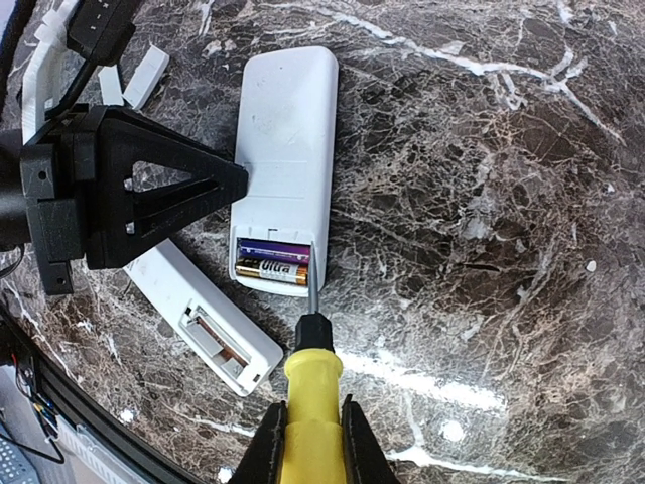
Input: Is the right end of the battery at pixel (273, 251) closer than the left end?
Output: Yes.
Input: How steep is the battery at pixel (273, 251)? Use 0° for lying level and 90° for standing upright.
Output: 1°.
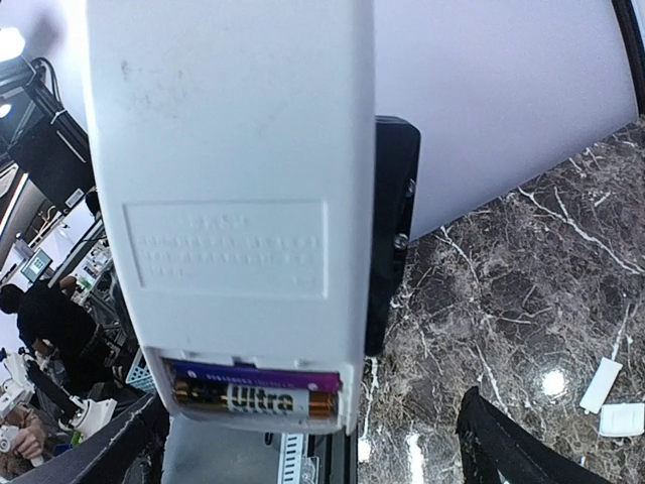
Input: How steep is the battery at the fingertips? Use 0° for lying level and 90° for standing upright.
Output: 31°.
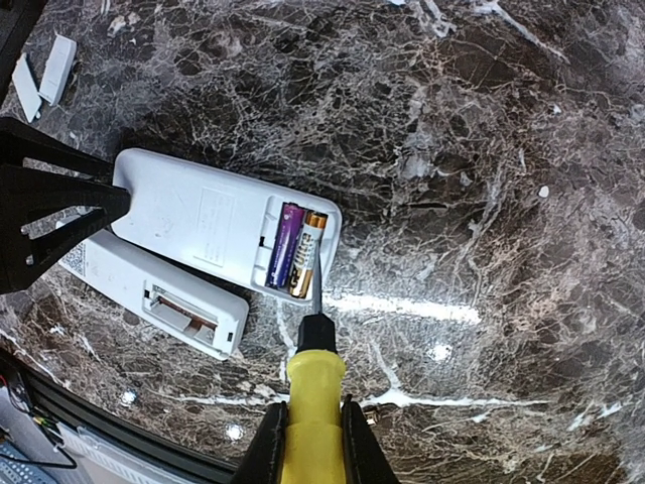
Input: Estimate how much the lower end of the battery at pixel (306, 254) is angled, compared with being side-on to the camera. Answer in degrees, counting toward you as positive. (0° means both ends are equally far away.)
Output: -21
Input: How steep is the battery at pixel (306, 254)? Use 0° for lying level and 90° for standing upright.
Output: 0°.
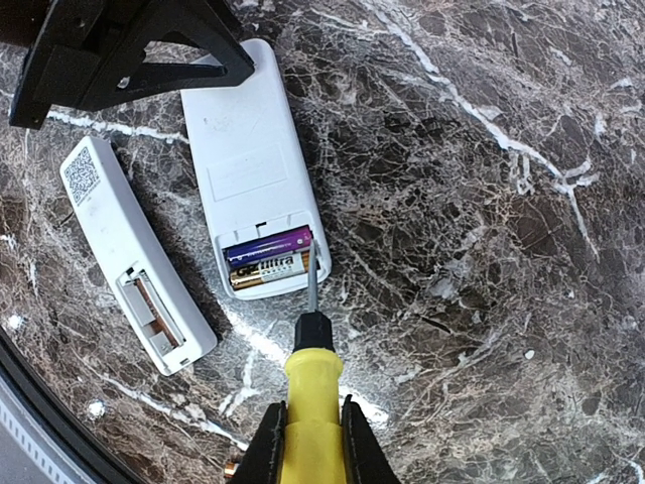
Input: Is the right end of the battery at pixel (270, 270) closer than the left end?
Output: Yes.
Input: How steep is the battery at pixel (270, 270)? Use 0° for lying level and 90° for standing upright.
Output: 3°.
